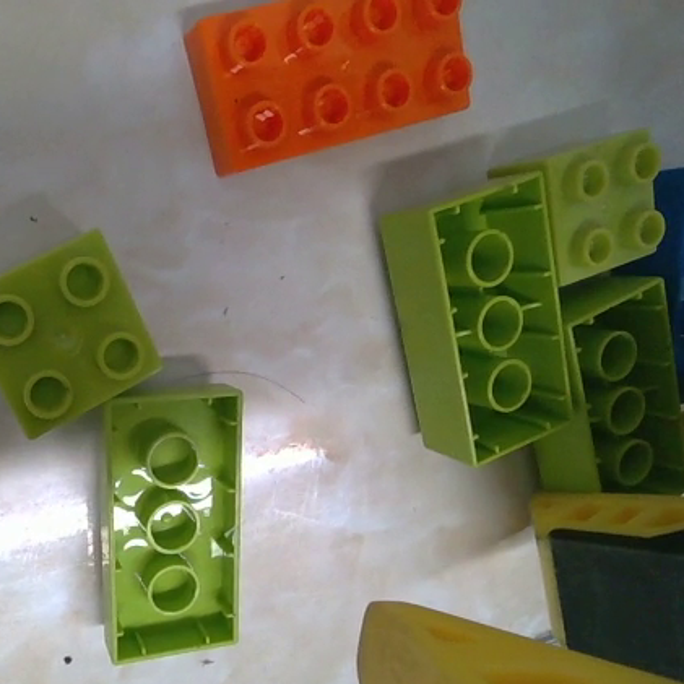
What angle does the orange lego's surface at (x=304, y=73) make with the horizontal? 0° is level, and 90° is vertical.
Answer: 1°
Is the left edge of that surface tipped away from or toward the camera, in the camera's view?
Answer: Toward the camera
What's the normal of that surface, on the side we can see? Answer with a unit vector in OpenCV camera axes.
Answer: [0.51, 0.10, -0.85]
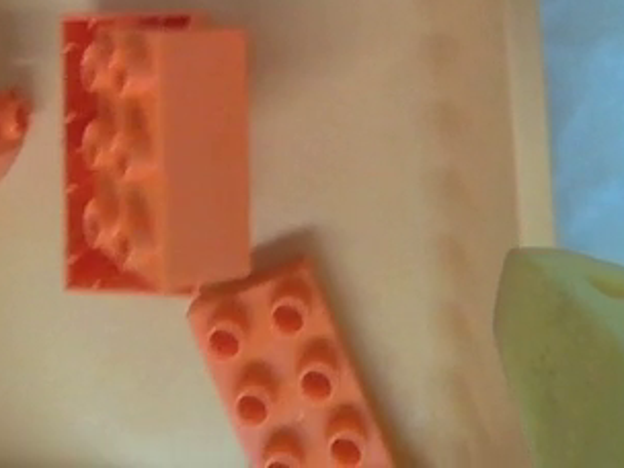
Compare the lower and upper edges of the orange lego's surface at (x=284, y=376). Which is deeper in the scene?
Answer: The lower edge
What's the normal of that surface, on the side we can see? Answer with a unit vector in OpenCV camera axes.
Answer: [-0.06, 0.22, -0.97]
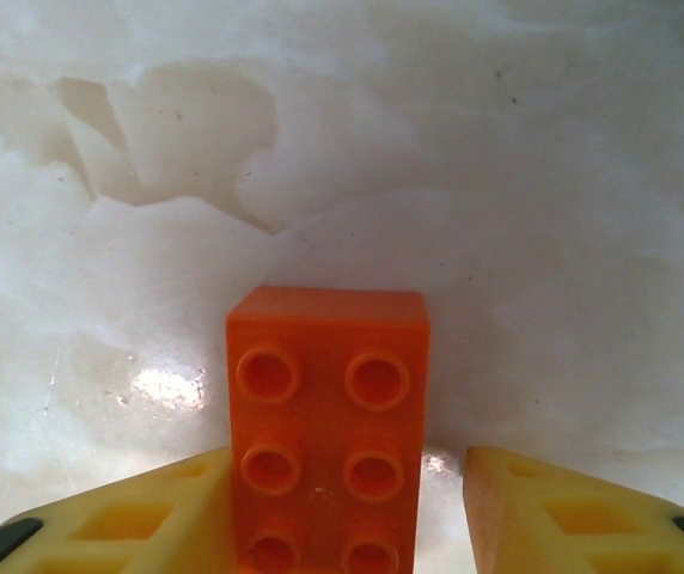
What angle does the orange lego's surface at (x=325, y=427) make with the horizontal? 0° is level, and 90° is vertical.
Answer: 1°
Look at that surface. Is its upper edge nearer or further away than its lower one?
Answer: Nearer
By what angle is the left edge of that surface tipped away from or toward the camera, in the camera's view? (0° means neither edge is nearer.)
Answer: Away from the camera by 7°
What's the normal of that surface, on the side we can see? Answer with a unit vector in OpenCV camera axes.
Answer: [-0.08, 0.24, -0.97]
